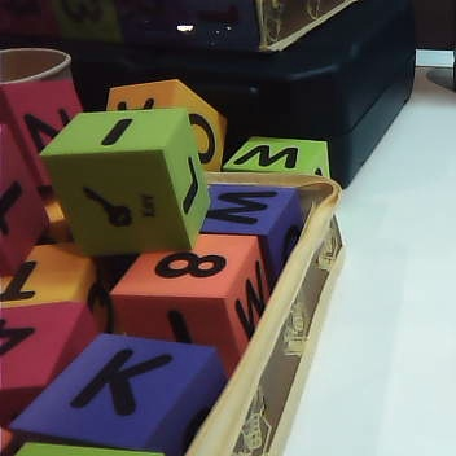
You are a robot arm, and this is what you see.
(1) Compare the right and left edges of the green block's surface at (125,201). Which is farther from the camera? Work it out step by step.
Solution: Normal (right, down, forward): [-0.18, 0.49, -0.85]
Result: the left edge
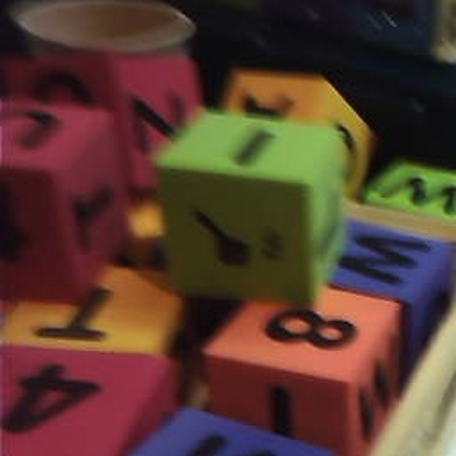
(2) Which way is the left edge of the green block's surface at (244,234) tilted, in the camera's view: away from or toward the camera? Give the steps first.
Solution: Normal (right, down, forward): [-0.33, 0.45, -0.83]
Result: away from the camera
